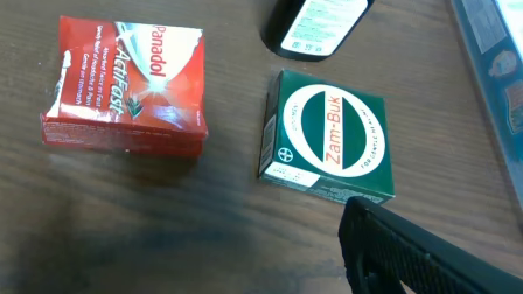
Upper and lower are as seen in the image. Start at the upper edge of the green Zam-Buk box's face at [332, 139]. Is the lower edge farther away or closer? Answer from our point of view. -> closer
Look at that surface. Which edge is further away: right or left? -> right
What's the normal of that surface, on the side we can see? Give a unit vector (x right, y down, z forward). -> x=0.32, y=-0.41, z=-0.86
